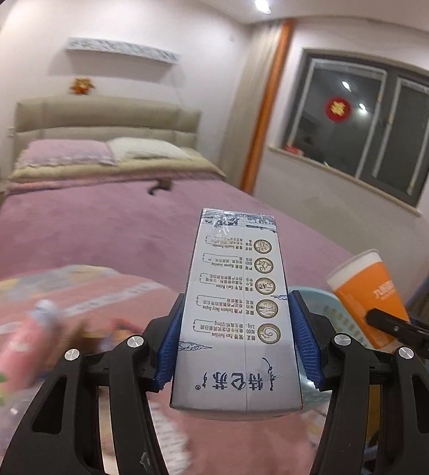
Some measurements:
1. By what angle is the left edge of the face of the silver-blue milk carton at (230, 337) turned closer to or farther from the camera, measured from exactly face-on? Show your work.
Normal (right, down, forward): (0.05, -0.68, -0.73)
Result: 6 deg closer
